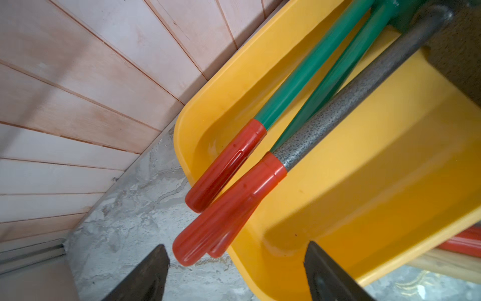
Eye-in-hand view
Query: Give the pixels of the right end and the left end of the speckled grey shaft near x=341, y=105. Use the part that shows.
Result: x=447, y=7 and x=280, y=162
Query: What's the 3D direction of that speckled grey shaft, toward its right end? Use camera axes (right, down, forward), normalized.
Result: (0.76, -0.63, 0.14)
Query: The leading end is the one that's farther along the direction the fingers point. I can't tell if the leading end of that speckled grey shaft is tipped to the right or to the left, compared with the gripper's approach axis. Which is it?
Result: right
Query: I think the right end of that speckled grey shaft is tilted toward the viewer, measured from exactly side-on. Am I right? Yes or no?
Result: no
